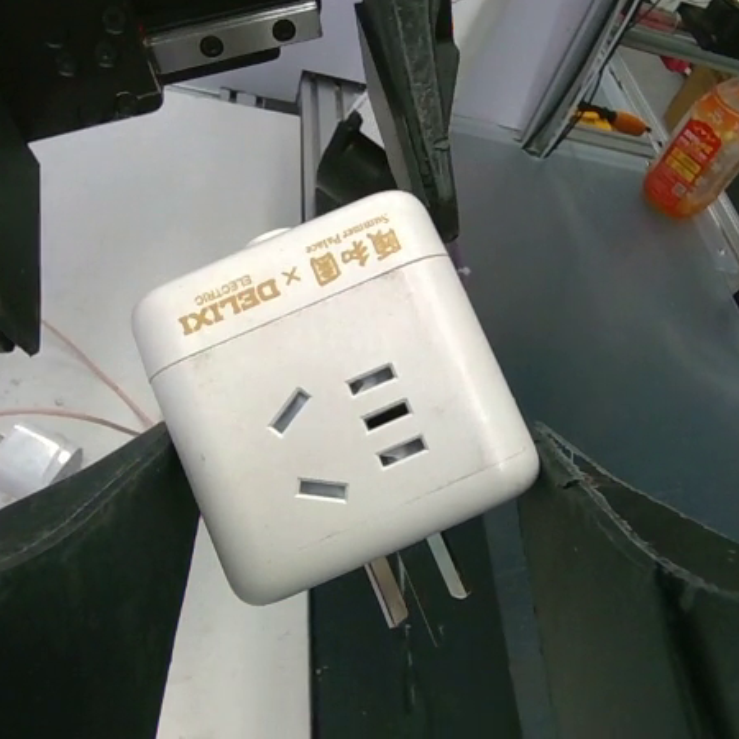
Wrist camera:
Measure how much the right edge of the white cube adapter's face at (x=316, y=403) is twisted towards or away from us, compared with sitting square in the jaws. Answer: towards by 1°
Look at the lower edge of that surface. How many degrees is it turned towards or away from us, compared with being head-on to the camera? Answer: towards by 3°
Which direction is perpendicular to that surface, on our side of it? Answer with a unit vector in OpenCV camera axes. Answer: (-0.05, -0.09, -0.99)
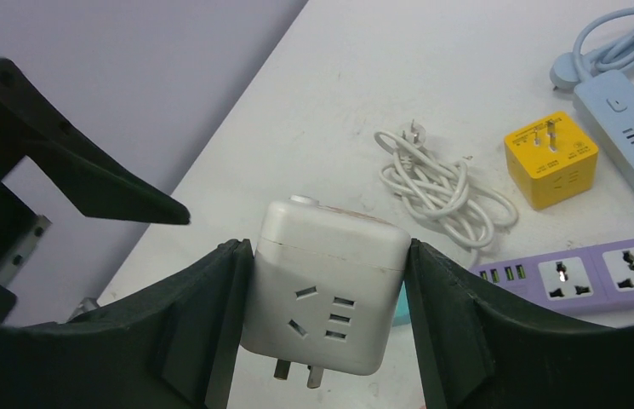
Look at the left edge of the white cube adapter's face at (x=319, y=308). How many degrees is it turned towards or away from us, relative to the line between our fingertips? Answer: away by 2°
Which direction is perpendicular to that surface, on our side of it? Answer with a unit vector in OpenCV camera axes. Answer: (-0.08, 0.03, -1.00)
